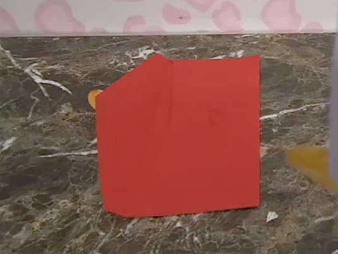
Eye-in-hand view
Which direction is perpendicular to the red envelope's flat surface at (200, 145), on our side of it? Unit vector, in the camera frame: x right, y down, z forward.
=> (-0.16, -0.72, -0.68)
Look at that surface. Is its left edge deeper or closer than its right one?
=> Deeper.
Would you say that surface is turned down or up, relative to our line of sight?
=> Up.
